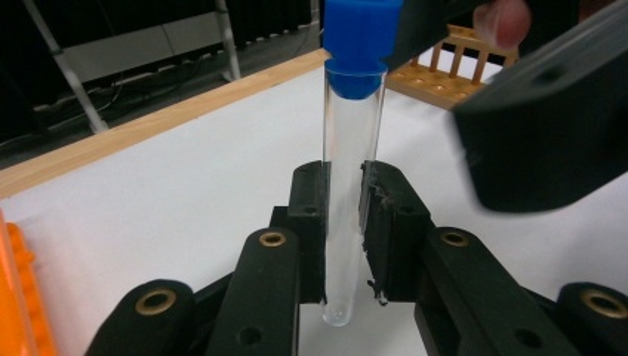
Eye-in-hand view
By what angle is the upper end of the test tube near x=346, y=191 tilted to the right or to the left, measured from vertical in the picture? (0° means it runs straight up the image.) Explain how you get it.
Ends: upper x=354, y=60; lower x=337, y=325
Result: 4 deg right.
